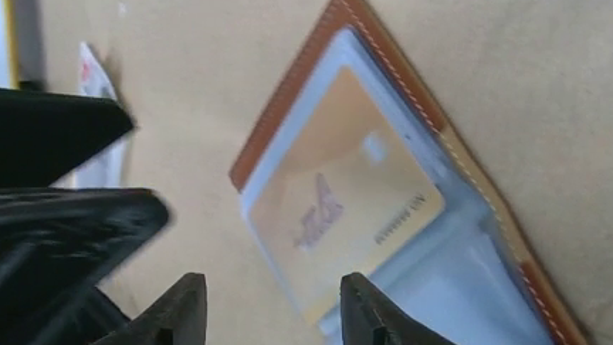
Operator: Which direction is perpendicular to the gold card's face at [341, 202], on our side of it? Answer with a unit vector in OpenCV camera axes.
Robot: (-0.77, 0.16, -0.62)
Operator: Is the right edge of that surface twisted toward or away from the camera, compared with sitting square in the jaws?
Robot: toward
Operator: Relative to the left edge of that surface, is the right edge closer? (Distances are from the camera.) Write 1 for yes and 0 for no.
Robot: 1
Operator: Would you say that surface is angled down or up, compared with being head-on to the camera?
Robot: down
